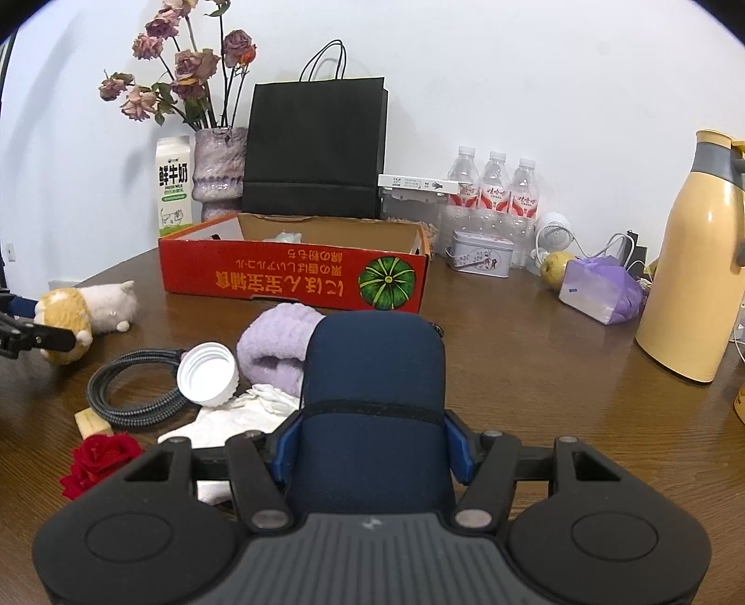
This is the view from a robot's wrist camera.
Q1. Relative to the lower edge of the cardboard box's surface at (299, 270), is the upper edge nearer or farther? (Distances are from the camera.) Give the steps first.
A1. Normal (right, down, forward): x=-0.10, y=0.40, z=-0.91
Result: nearer

